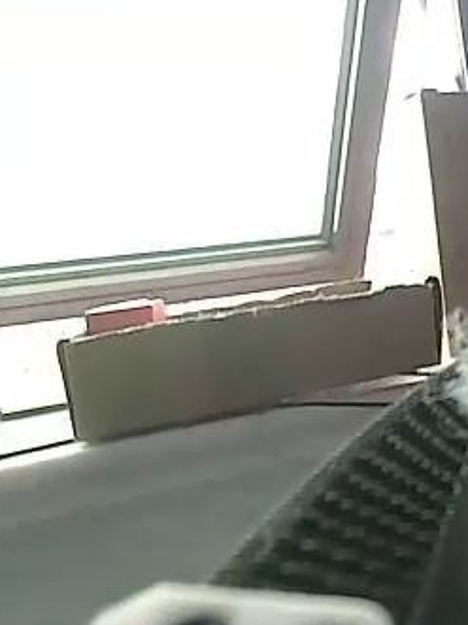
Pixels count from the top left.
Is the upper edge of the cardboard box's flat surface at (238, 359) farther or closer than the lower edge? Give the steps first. Normal (right, down, forward): [0.09, 0.14, -0.99]
Result: Closer
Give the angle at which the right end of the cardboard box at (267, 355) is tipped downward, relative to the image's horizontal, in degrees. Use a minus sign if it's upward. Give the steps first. Ends: right (441, 317); left (64, 400)
Result: -12
